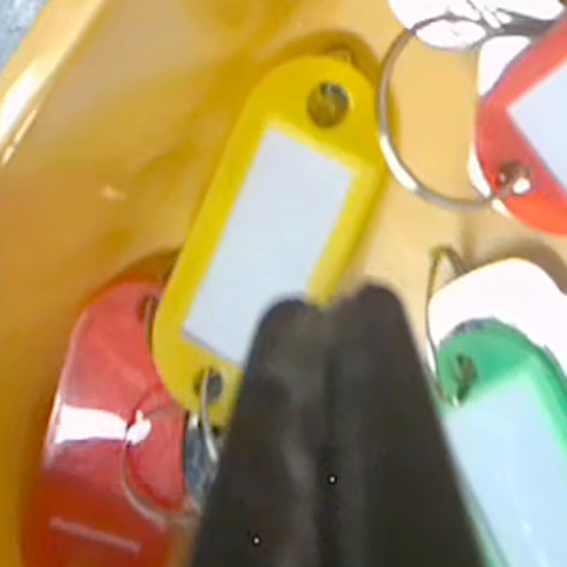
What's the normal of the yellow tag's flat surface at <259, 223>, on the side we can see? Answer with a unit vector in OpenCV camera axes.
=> (-0.07, 0.31, -0.95)
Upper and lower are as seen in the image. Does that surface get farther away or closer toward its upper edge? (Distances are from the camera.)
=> Closer.
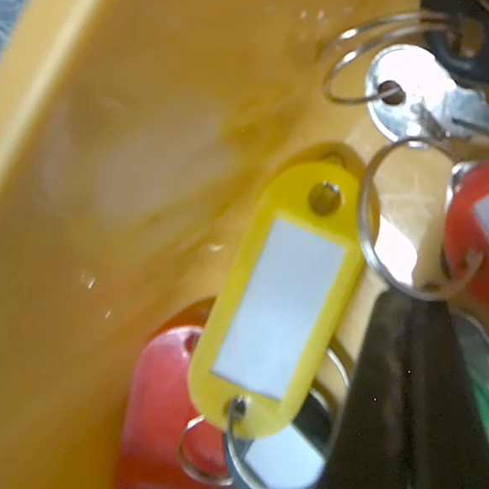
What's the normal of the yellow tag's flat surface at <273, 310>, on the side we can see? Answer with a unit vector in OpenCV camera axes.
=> (-0.26, 0.39, -0.88)
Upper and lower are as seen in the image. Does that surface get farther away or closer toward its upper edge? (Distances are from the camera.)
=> Closer.
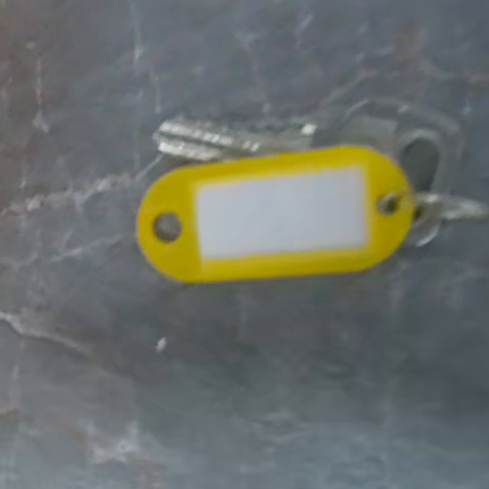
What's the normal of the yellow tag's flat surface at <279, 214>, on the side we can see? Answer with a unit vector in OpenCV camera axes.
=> (-0.08, 0.02, -1.00)
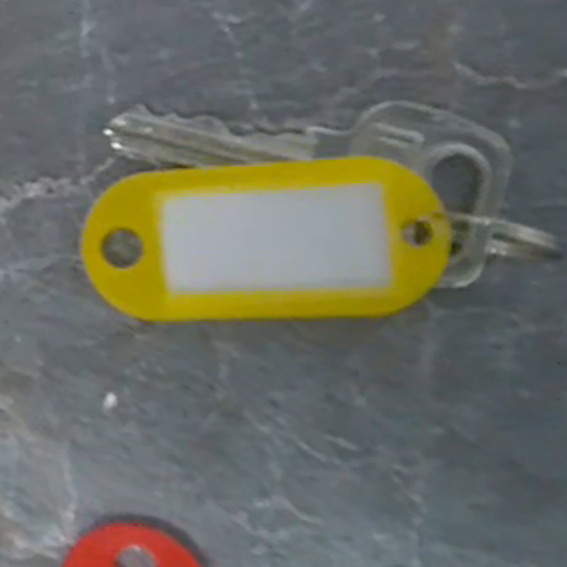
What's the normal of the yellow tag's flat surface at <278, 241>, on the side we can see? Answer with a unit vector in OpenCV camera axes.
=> (0.04, -0.05, -1.00)
